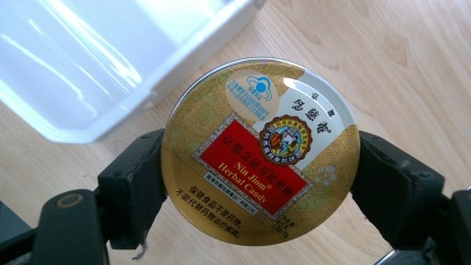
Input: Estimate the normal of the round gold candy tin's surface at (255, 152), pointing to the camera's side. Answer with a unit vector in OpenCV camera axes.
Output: [0.04, 0.28, -0.96]
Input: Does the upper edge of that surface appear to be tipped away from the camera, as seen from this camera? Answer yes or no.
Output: No.
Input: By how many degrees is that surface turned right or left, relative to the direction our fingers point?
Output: Right by 3°.
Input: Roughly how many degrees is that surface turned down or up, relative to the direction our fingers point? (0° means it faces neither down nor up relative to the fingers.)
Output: Up by 2°.
